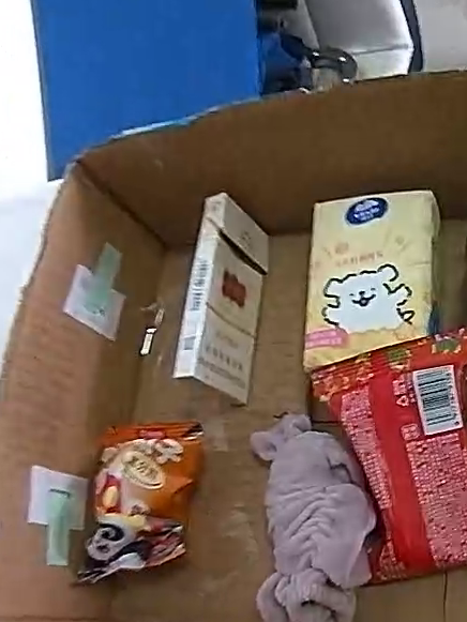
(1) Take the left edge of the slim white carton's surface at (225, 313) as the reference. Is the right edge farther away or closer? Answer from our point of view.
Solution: Farther away
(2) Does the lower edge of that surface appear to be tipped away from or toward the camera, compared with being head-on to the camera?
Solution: Toward the camera
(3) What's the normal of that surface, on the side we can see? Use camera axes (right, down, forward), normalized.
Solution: x=0.85, y=-0.08, z=-0.52
